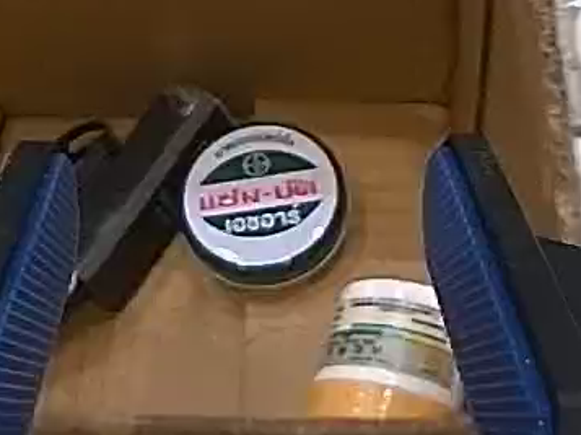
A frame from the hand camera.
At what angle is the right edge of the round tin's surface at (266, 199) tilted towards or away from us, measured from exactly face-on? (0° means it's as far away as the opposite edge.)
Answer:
towards by 6°
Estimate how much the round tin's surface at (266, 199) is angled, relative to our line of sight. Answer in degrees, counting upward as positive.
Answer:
19
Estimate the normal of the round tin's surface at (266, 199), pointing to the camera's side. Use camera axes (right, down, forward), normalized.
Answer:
[-0.08, -0.30, -0.95]
